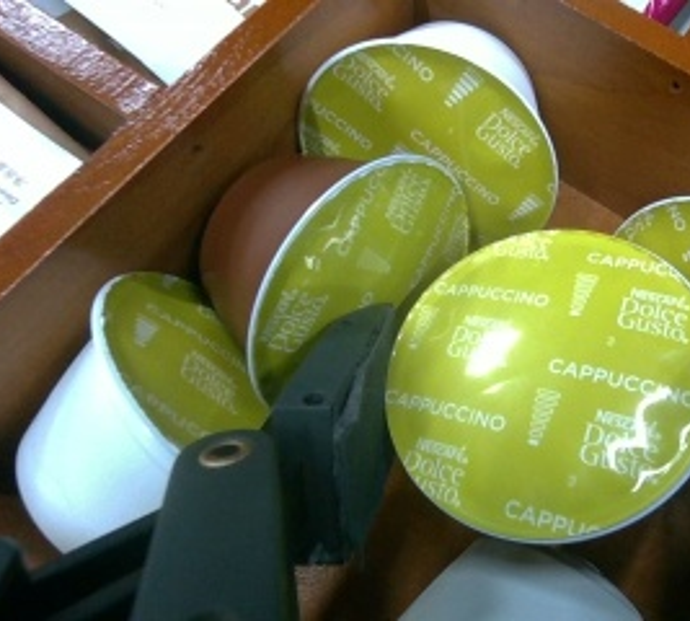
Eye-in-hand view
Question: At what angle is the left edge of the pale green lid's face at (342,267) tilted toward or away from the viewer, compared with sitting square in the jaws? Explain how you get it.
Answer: Normal (right, down, forward): x=0.64, y=0.38, z=-0.67
Line between the fingertips: x=0.97, y=0.00, z=-0.24
Result: Toward by 51°

